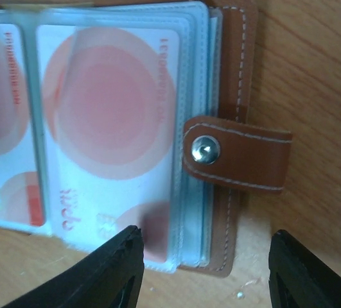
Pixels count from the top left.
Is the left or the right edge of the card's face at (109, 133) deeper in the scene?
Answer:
The left edge
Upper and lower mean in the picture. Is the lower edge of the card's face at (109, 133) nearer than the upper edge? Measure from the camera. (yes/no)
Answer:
No
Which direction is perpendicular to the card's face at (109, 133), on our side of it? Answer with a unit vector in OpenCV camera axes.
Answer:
x=-0.34, y=0.24, z=-0.91
